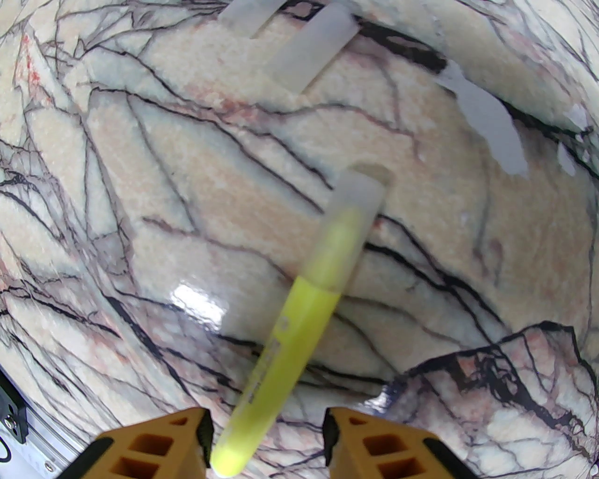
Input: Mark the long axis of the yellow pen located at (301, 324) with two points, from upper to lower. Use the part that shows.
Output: (371, 161) and (220, 476)
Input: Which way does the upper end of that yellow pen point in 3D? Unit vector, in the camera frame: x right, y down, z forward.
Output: (0.39, -0.92, -0.03)
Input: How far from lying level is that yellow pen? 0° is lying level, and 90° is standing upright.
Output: 4 deg.
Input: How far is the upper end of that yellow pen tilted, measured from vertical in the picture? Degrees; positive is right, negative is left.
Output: 26
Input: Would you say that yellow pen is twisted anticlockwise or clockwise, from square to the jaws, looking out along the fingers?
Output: Clockwise.
